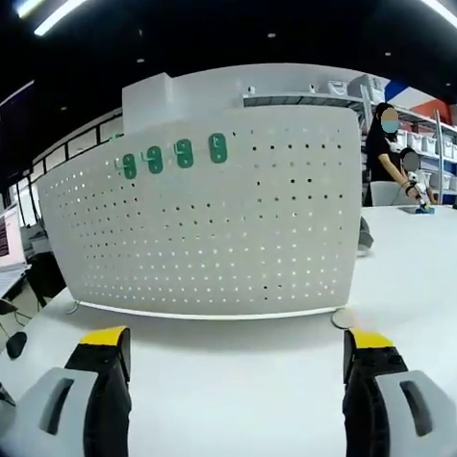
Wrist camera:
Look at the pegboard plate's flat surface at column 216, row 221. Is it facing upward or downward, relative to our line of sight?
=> downward
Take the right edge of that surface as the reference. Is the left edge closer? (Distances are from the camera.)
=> no
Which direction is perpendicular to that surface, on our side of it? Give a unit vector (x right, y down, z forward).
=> x=-0.12, y=0.32, z=-0.94
